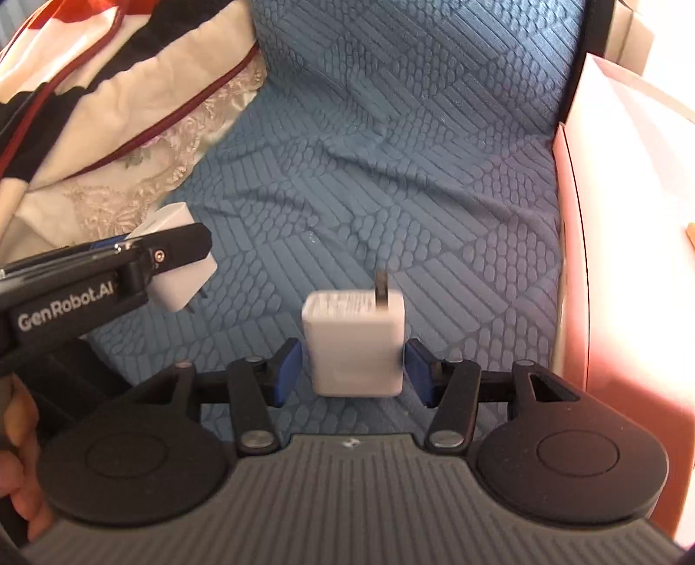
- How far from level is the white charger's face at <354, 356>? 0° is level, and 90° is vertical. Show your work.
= Normal (right, down, forward): x=-0.08, y=0.33, z=-0.94
Up: x=-0.11, y=-0.44, z=-0.89
Result: 45 deg
